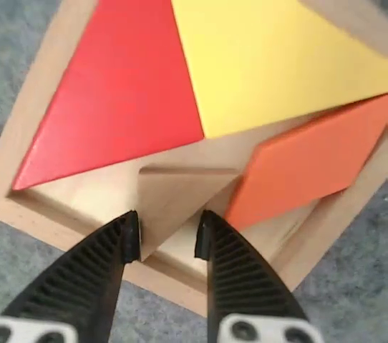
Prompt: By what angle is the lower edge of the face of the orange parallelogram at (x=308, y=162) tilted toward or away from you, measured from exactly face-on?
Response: Away from me by 17°

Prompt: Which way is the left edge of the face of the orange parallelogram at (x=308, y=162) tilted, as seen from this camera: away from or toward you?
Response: Toward me

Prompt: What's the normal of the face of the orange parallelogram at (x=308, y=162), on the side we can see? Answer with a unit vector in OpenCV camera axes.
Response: x=0.08, y=0.30, z=-0.95

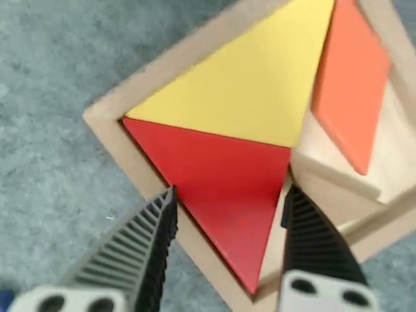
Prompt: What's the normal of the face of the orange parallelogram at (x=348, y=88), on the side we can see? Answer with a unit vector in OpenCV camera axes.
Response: x=0.05, y=0.19, z=-0.98

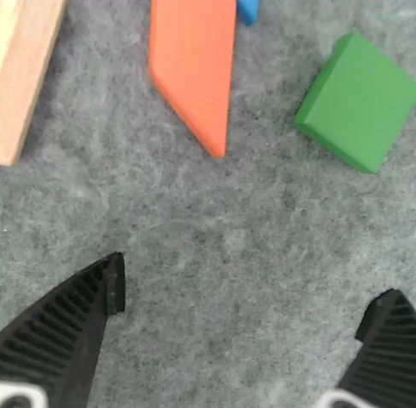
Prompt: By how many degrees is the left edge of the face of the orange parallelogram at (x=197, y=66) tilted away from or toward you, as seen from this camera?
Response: Toward me by 20°

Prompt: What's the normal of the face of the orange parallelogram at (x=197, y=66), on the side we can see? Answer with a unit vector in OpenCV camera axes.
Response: x=0.37, y=0.12, z=-0.92

